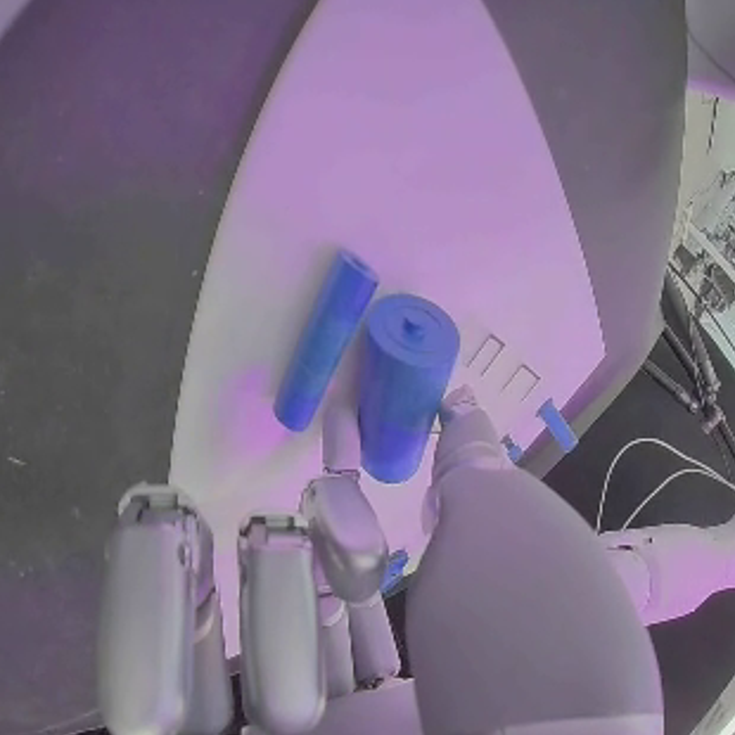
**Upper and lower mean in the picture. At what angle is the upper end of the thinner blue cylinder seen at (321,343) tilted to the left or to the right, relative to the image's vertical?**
24 deg to the right

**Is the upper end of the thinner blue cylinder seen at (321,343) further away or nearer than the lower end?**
Nearer

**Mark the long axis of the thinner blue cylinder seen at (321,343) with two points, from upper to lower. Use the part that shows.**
(360,260) and (286,427)

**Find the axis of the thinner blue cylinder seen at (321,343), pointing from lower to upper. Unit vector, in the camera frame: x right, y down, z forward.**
[0.51, -0.78, -0.37]

